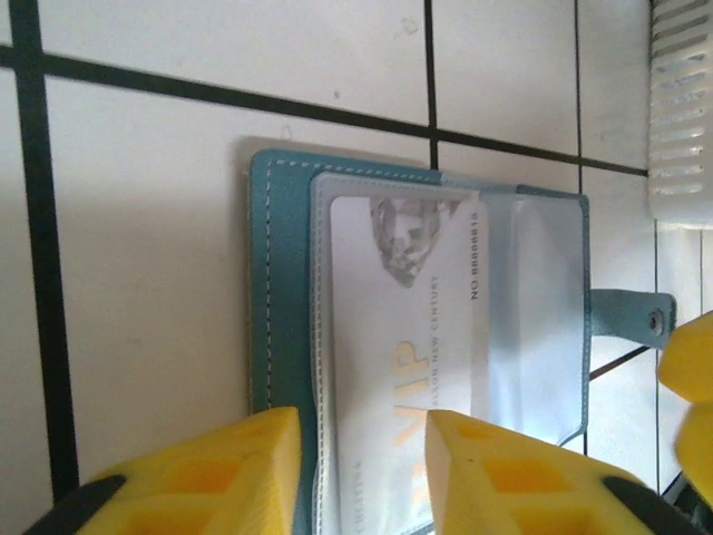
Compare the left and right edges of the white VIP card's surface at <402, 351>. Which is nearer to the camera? the left edge
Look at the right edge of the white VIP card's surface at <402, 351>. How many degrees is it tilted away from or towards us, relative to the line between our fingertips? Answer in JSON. {"direction": "away", "degrees": 36}
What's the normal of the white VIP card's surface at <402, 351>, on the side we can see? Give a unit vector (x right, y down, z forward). x=0.58, y=0.01, z=-0.82
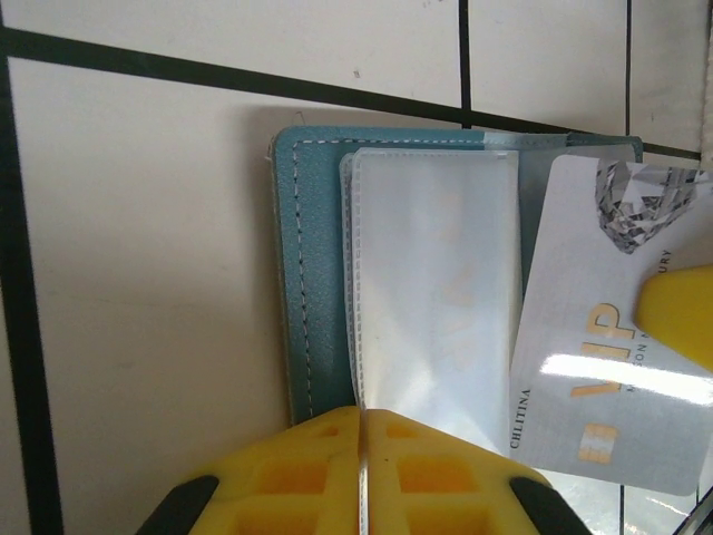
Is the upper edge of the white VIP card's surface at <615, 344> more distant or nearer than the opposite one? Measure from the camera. nearer
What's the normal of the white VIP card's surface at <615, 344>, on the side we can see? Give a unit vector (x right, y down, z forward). x=-0.11, y=0.16, z=-0.98
